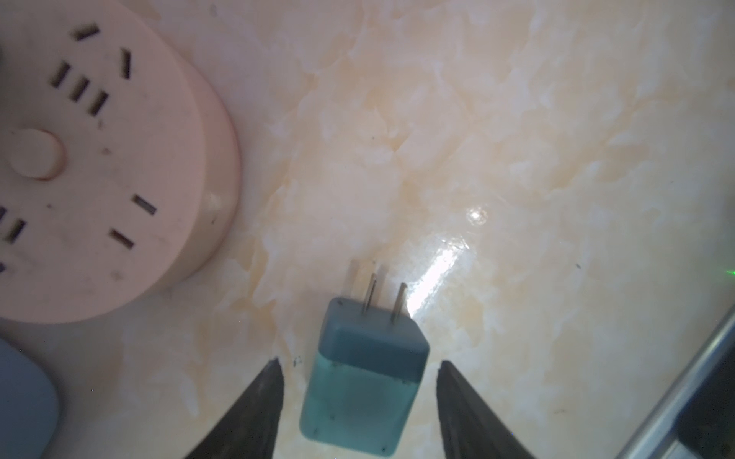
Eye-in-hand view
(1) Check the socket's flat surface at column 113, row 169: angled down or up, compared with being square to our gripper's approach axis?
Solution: up
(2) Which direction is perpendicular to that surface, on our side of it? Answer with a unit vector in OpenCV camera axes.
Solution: x=0.11, y=0.07, z=-0.99
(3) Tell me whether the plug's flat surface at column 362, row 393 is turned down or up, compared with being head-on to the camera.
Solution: down
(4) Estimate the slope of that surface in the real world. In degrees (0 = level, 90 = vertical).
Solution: 2 degrees
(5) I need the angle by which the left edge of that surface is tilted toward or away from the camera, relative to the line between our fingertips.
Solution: toward the camera by 3 degrees
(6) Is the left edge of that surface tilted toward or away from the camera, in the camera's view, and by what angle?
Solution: toward the camera by 6 degrees
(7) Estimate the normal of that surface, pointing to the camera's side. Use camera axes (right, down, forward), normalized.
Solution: x=0.10, y=0.11, z=-0.99
